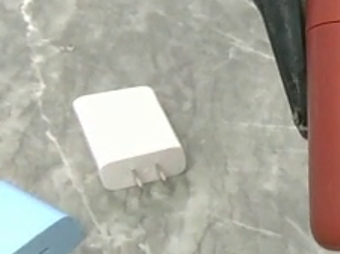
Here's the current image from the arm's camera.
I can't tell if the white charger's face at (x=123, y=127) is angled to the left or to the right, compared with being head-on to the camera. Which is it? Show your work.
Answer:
Normal (right, down, forward): [-0.09, -0.71, -0.70]
Result: To the left
